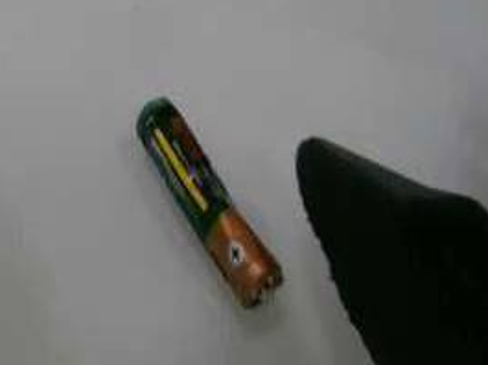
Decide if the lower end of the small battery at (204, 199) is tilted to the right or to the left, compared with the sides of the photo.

To the right.

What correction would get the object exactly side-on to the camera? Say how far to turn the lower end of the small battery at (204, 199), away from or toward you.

Turn it away from me by 25°.

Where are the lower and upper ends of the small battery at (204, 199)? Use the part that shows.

(264, 299) and (147, 105)

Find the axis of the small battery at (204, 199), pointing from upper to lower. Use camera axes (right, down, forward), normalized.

[0.59, 0.71, -0.39]

